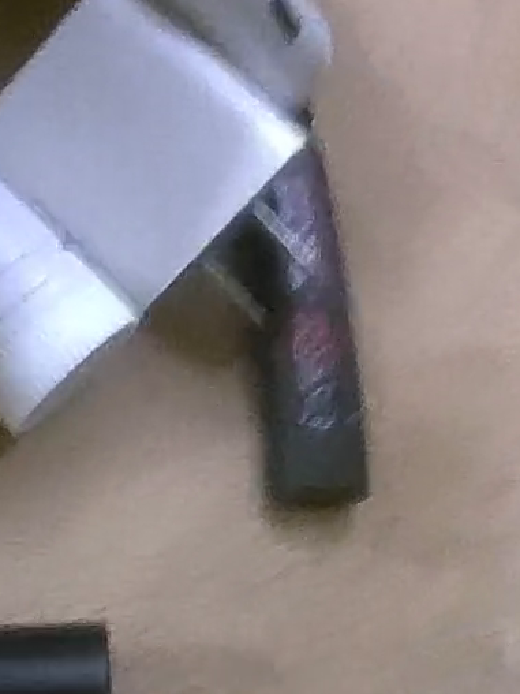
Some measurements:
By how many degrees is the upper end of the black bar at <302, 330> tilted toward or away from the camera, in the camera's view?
9° away from the camera
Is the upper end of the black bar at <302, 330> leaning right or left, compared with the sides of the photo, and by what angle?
7° left
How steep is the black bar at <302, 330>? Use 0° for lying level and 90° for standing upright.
6°
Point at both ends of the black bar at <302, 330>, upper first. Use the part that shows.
<271, 151> and <318, 510>
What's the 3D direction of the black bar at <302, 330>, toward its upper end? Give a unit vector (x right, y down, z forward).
[-0.11, -0.98, 0.14]
